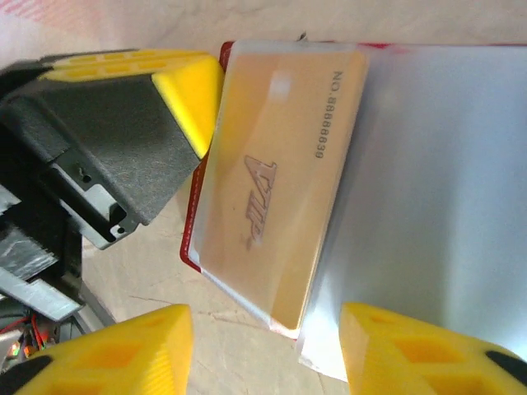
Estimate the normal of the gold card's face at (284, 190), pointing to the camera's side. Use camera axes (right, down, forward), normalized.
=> [-0.69, 0.01, -0.72]
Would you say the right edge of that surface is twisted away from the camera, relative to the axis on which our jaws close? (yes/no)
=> no
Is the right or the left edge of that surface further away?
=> left
